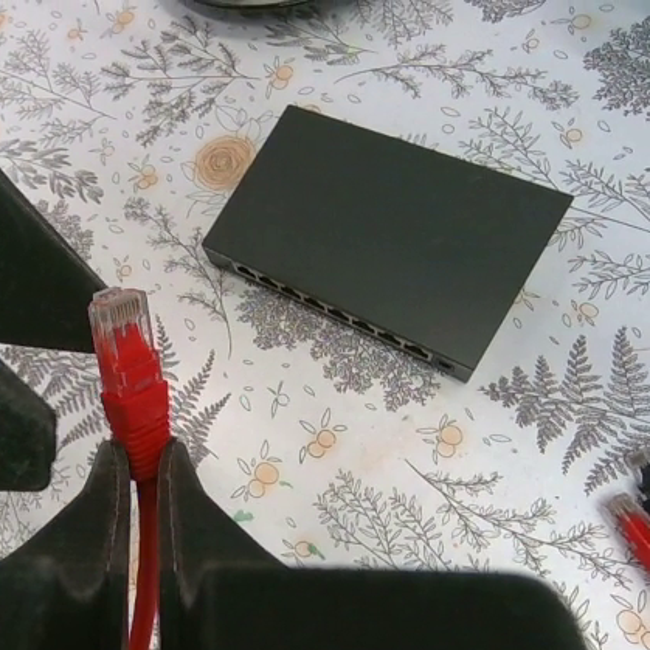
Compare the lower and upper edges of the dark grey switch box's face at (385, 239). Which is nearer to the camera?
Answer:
Lower
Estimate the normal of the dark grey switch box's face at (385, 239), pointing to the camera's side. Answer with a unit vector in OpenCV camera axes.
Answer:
[-0.07, -0.33, -0.94]
